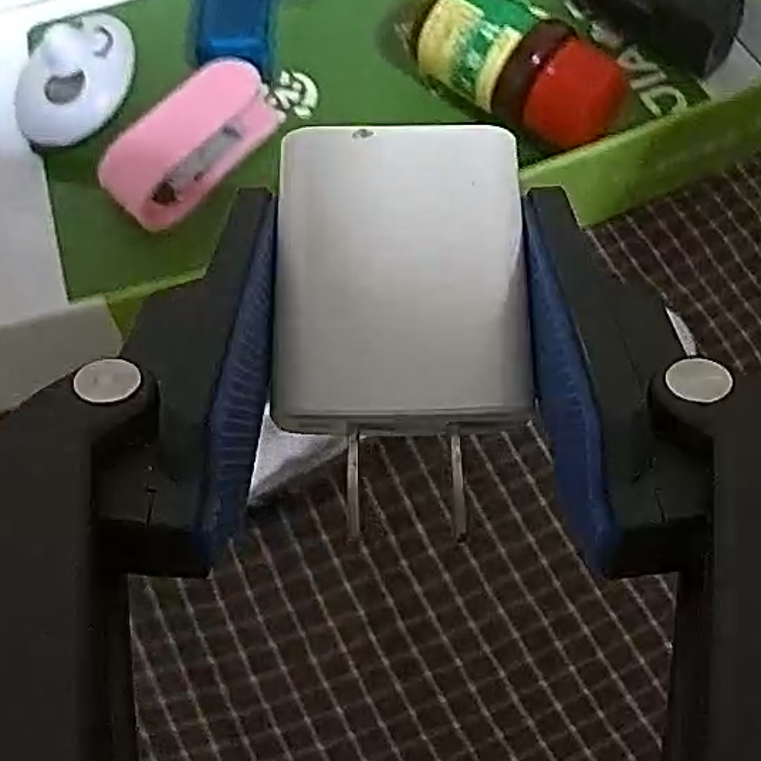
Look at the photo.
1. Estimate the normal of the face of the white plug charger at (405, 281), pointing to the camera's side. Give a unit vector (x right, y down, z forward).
x=0.01, y=-0.13, z=-0.99
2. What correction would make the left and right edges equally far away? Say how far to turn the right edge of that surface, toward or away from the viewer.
turn it toward the viewer by 2 deg
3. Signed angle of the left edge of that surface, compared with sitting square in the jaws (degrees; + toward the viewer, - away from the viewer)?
0
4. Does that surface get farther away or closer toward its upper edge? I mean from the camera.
farther away
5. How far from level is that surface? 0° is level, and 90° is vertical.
15 deg
